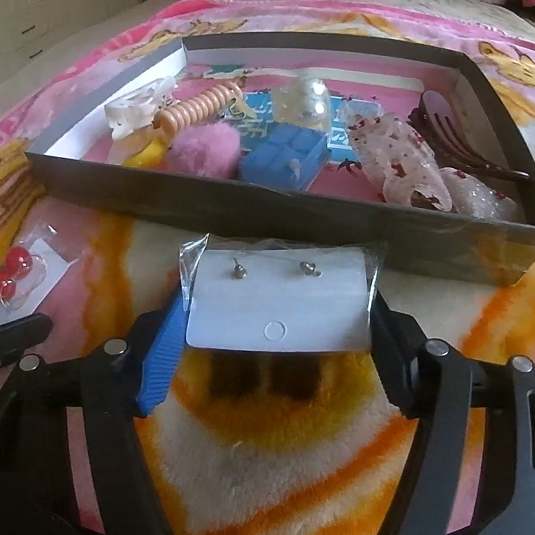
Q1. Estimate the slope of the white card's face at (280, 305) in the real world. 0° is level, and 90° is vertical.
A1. 12 degrees

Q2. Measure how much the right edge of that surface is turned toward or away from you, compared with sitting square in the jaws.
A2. Toward by 7 degrees

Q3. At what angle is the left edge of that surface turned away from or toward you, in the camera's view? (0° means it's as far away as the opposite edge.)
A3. Away by 6 degrees

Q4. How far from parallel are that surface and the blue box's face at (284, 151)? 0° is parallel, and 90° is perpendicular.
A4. 11 degrees

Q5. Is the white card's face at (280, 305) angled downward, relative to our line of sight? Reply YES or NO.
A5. NO

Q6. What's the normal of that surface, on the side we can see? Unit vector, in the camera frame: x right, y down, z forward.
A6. x=-0.14, y=-0.35, z=-0.93

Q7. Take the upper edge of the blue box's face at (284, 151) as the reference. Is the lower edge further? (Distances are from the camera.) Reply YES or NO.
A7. NO

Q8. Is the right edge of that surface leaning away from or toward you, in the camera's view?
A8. Toward

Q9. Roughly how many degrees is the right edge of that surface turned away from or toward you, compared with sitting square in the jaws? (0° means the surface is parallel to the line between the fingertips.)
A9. Toward by 7 degrees

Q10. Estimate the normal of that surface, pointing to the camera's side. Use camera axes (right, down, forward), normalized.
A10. x=-0.13, y=-0.51, z=-0.85

